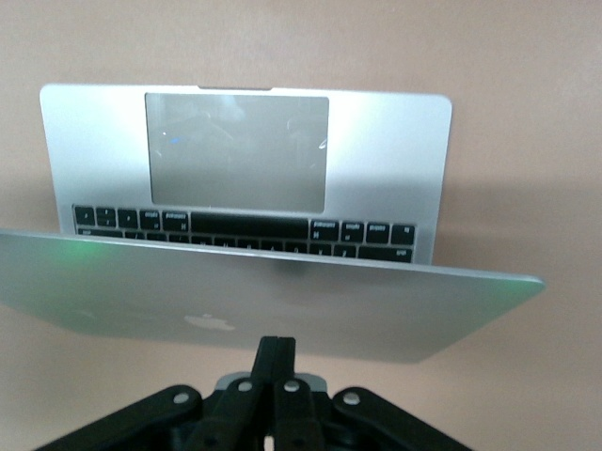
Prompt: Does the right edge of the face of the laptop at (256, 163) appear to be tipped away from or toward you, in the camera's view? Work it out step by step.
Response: Normal (right, down, forward): [-0.10, 0.25, -0.96]
Result: Toward.

